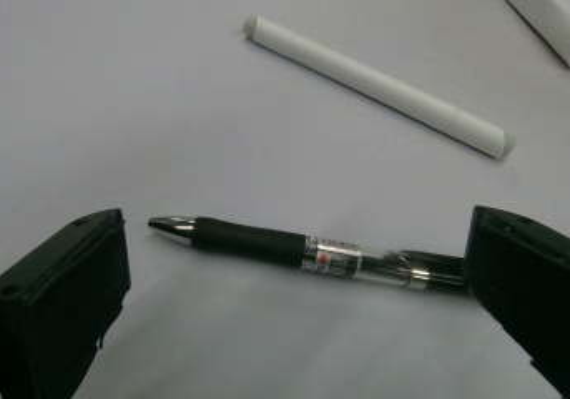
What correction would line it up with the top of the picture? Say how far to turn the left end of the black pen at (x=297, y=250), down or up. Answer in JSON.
{"turn": "down", "degrees": 10}
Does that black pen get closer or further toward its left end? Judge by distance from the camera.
closer
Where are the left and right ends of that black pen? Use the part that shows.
(x=148, y=223) and (x=463, y=280)
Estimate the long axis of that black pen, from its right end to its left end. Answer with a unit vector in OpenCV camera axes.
[-0.98, -0.18, -0.09]
